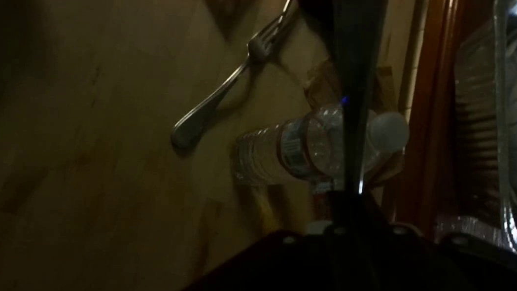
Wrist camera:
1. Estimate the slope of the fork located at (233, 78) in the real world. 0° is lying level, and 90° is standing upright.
1 deg.
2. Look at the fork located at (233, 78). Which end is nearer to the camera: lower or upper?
The lower end.
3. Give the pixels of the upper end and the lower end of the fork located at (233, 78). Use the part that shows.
(295, 4) and (173, 147)
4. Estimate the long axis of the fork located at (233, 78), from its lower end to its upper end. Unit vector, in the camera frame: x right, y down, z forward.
[0.53, -0.73, 0.44]
